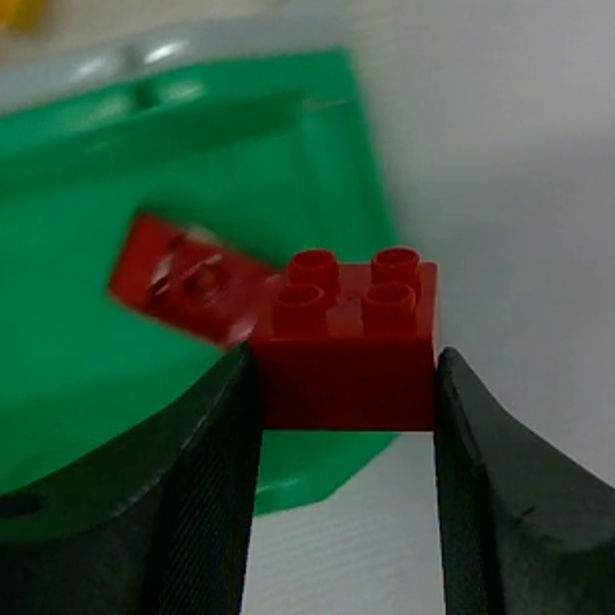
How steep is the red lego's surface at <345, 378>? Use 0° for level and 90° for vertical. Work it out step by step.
Normal (right, down, forward): [-0.14, 0.44, -0.89]
Up: [-0.03, 0.22, -0.98]
Result: 15 deg.
